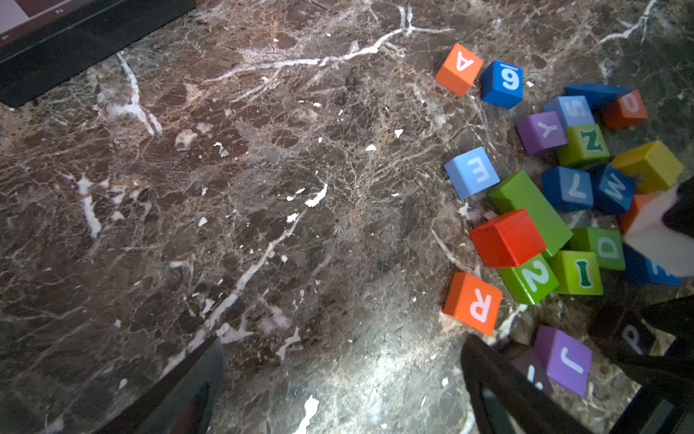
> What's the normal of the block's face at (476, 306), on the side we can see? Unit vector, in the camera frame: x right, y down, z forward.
[0.12, -0.22, -0.97]
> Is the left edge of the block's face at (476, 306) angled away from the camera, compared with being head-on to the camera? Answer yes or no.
No
